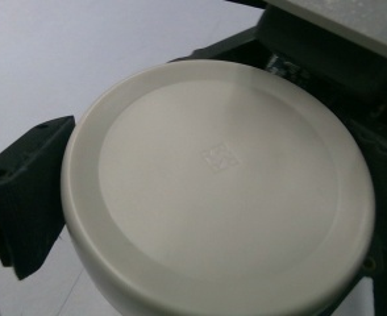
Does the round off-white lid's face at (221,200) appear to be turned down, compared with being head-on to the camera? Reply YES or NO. NO
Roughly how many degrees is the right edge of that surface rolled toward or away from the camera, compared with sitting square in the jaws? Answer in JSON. {"direction": "away", "degrees": 3}
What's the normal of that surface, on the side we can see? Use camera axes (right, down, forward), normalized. [0.06, -0.54, -0.84]
